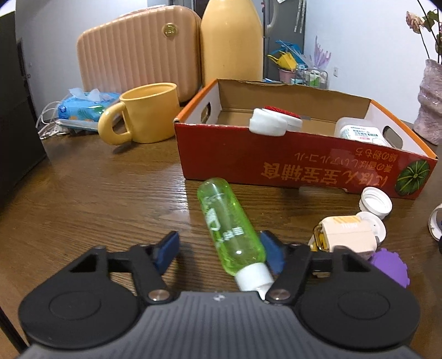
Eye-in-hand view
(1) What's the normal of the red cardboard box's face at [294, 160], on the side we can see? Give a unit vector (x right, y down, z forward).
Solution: x=-0.16, y=0.66, z=-0.73
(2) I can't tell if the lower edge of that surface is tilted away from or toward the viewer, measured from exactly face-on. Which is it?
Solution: away
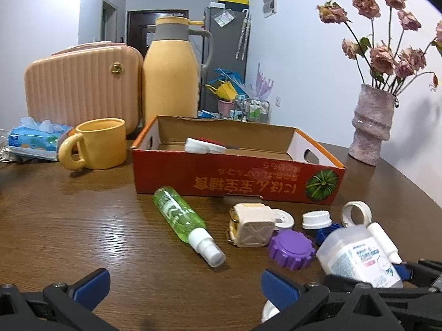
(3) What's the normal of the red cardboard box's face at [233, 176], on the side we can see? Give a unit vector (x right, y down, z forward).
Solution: x=0.09, y=0.46, z=-0.88
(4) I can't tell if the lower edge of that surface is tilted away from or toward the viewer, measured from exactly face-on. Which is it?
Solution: away
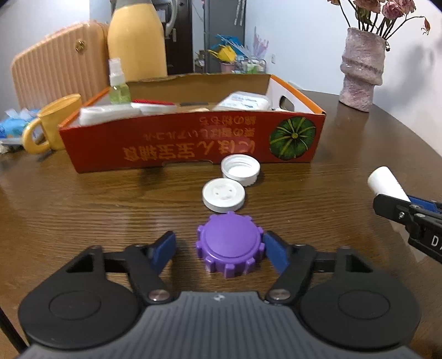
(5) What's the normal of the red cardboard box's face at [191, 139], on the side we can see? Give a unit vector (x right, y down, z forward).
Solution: x=0.08, y=0.68, z=-0.73
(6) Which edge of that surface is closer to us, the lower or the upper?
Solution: upper
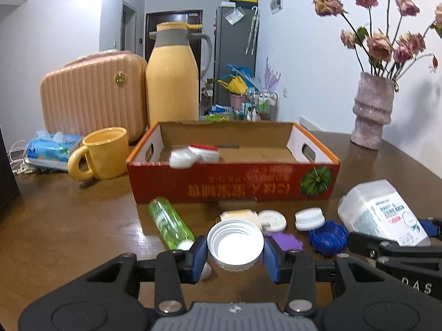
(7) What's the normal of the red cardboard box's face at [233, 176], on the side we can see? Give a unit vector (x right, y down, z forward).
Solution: x=0.06, y=0.49, z=-0.87
